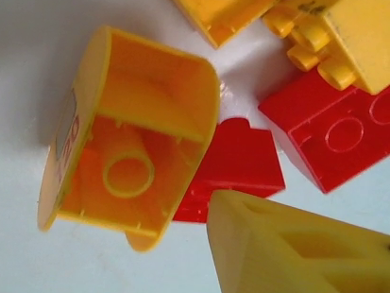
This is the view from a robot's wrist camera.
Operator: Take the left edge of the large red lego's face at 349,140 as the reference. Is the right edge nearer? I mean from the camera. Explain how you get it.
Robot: Normal (right, down, forward): [0.30, 0.52, -0.80]
Result: no
